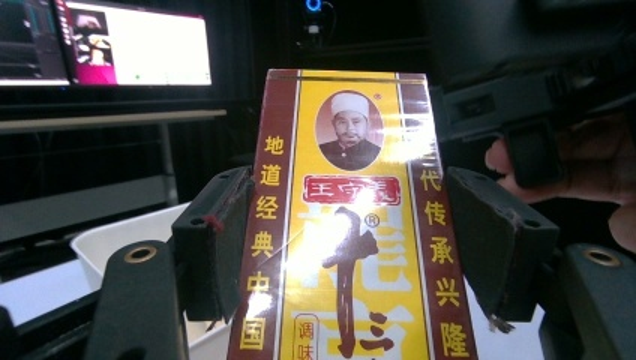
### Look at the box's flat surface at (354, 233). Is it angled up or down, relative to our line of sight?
up

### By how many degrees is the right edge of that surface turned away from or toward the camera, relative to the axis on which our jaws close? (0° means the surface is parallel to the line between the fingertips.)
1° away from the camera

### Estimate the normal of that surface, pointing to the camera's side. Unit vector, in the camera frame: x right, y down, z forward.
[0.02, -0.50, -0.87]

